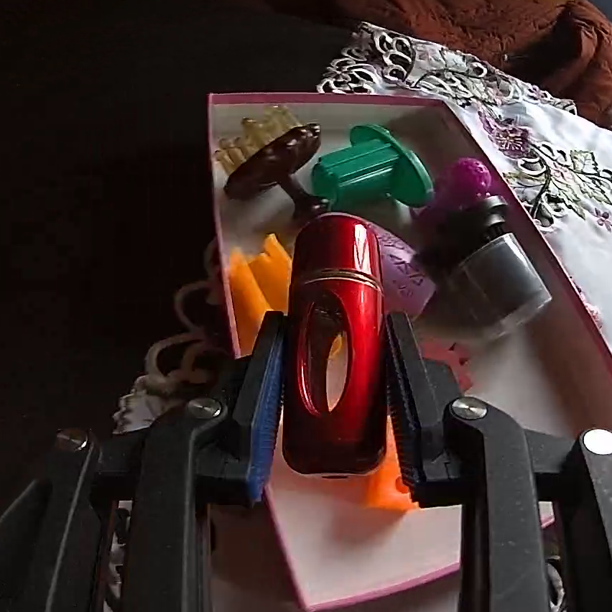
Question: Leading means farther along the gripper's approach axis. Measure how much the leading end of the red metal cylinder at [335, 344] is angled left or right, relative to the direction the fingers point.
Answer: Right by 1°

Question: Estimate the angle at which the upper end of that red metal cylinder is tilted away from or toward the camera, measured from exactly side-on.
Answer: Away by 24°

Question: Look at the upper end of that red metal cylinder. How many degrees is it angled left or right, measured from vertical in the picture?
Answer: 0°

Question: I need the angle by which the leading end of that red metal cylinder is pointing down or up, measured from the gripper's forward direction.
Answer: Up by 35°

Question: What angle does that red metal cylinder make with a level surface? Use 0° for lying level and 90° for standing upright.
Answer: 6°

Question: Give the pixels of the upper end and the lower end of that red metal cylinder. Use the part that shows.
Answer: [336, 213] and [334, 474]

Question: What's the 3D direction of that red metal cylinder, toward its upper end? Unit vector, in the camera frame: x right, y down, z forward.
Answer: [0.04, -0.89, 0.45]

